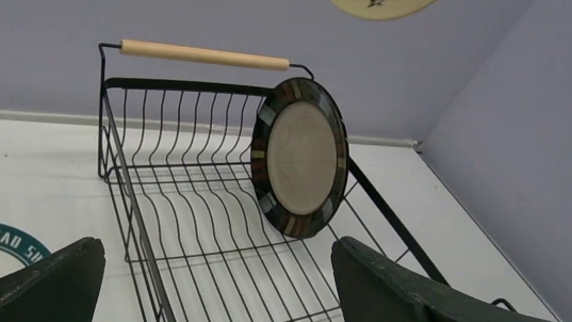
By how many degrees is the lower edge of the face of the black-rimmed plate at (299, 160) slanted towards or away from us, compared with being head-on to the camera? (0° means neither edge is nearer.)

Away by 1°.

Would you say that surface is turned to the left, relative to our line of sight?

Yes.

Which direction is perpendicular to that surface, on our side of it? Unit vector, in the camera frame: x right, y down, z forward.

[-0.81, 0.02, -0.59]

